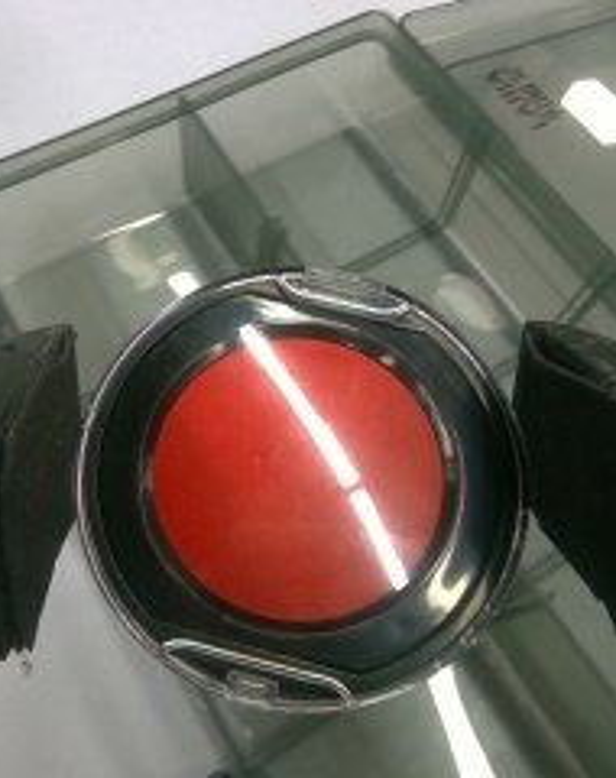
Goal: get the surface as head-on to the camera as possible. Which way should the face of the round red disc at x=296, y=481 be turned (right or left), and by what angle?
Turn it left by 3 degrees.

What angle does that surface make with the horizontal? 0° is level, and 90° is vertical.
6 degrees.

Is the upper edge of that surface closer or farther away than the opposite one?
Farther away.

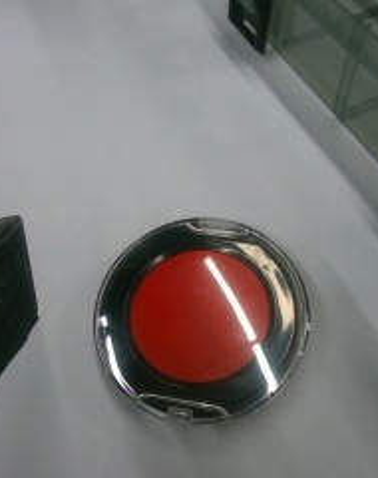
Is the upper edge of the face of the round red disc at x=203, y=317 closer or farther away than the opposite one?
Farther away.

